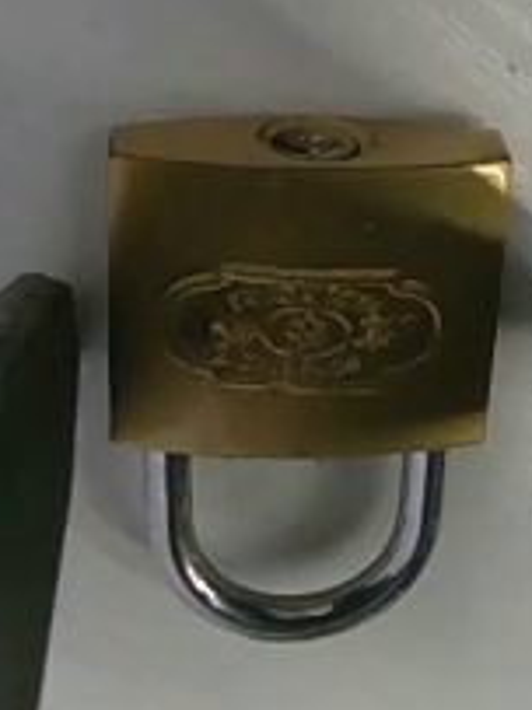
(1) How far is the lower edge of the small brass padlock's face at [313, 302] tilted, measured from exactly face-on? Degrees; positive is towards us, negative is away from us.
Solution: -25
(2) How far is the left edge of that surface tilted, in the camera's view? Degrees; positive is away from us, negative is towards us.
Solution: -2
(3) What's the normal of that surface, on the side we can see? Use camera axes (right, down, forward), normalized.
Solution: x=0.01, y=0.45, z=-0.89
